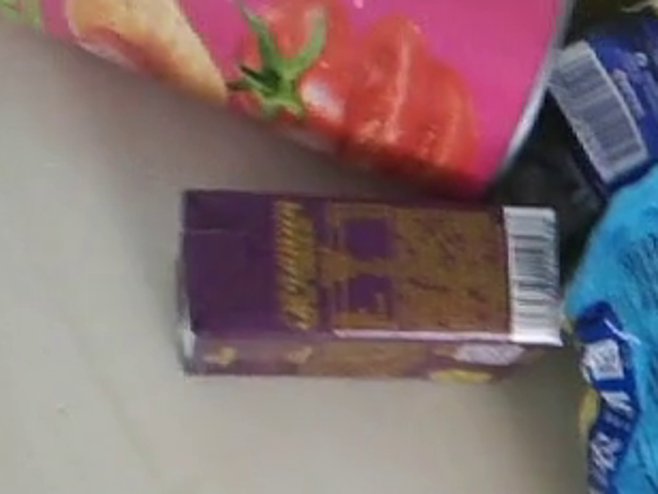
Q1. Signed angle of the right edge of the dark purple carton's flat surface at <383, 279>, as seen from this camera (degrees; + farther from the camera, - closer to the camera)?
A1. 13

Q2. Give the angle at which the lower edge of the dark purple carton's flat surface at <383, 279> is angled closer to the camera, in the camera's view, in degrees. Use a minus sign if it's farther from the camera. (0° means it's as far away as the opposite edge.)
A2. 16

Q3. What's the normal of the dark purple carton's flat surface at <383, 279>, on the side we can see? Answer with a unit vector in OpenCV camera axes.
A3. (0.17, -0.29, -0.94)

